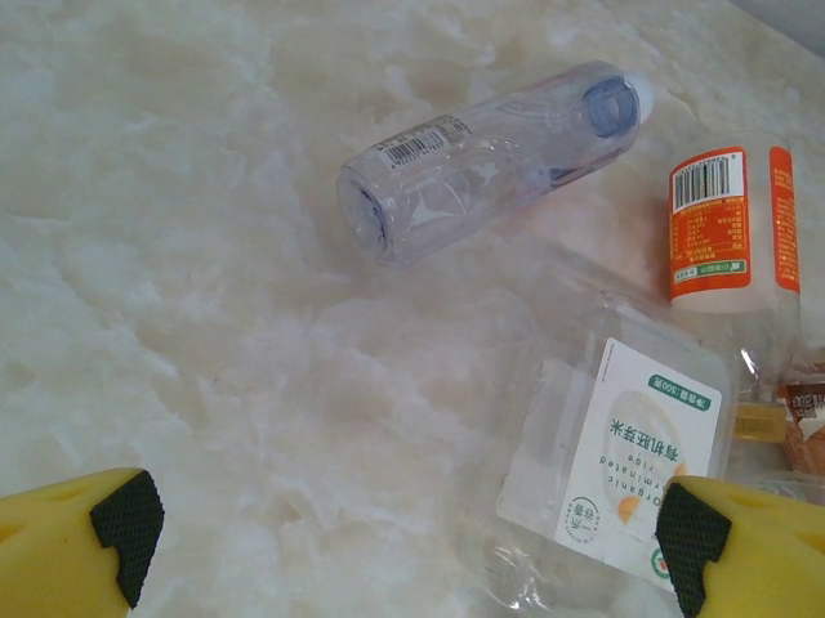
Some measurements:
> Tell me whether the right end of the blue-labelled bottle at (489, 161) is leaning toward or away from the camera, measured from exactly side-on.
Away.
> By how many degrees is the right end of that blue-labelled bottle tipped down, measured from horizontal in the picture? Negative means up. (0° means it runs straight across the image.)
-25
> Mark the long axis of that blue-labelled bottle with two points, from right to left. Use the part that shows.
(649, 87) and (350, 226)
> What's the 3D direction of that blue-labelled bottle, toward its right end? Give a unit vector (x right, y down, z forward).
(0.77, -0.46, 0.44)
